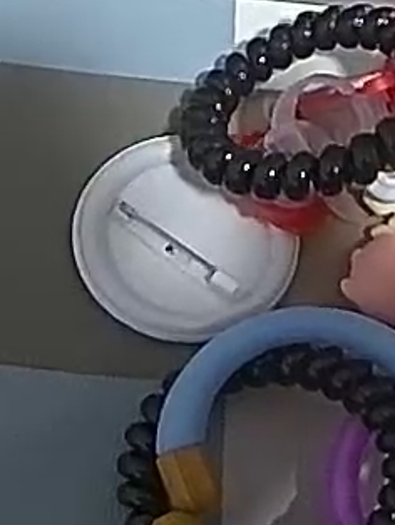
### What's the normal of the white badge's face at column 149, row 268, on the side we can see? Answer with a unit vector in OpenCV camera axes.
(0.12, -0.21, -0.97)

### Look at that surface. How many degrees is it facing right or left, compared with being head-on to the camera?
5 degrees right

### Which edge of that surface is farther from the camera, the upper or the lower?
the upper edge

